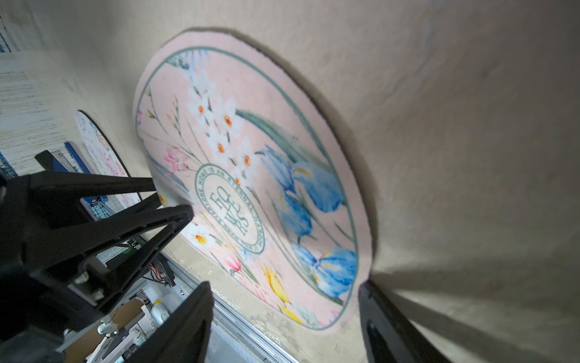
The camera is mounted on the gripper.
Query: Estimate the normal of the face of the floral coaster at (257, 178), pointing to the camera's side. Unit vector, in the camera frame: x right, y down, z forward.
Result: [-0.54, 0.48, -0.69]
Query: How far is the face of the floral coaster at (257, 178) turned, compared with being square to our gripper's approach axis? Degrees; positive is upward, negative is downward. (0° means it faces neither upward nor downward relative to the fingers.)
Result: -8
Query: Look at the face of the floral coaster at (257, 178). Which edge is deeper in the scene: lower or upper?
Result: Lower
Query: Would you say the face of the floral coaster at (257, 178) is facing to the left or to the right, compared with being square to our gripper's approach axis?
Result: Left
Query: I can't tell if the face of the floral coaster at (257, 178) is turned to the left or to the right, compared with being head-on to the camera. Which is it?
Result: Left
